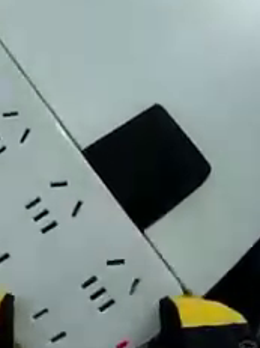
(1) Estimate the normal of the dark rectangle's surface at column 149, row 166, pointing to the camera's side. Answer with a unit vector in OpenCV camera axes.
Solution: (0.23, -0.29, -0.93)
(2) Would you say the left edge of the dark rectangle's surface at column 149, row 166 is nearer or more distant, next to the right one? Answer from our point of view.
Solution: nearer
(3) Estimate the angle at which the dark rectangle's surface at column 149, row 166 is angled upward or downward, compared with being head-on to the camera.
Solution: 19° up
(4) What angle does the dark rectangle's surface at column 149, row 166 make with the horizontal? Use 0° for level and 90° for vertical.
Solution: 1°
